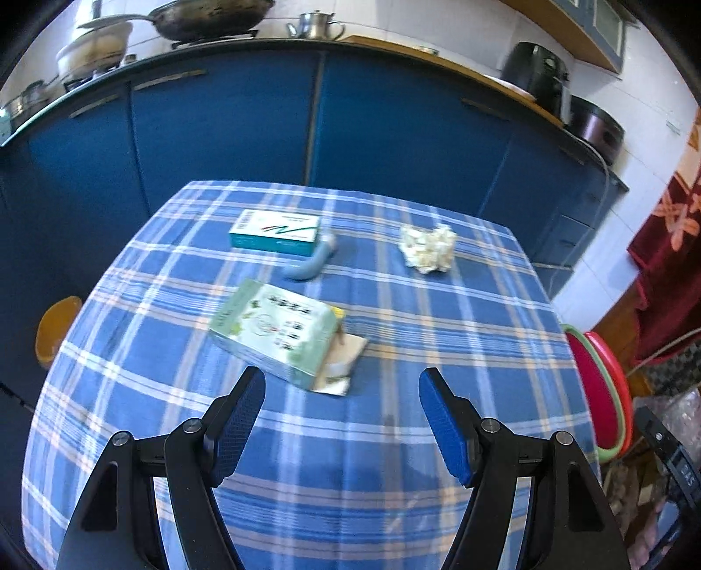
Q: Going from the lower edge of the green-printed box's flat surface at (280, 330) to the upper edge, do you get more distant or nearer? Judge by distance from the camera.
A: more distant
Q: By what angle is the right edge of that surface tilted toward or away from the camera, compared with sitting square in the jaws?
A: 6° away from the camera
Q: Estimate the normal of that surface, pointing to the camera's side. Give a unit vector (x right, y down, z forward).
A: [0.14, -0.67, -0.73]
